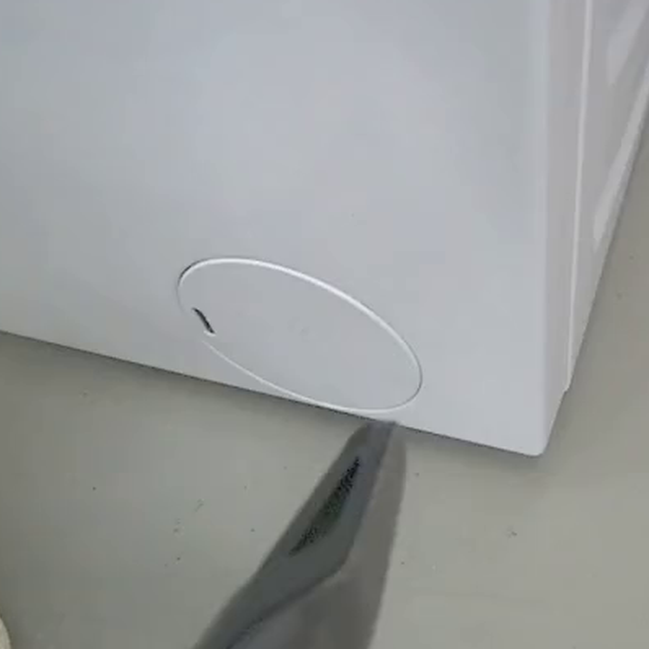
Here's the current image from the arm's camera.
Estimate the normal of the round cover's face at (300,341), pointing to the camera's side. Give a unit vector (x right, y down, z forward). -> [-0.39, 0.78, -0.49]
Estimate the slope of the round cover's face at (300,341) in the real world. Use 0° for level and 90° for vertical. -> 87 degrees
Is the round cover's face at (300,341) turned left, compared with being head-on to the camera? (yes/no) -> Yes
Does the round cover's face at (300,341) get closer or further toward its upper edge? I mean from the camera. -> Closer
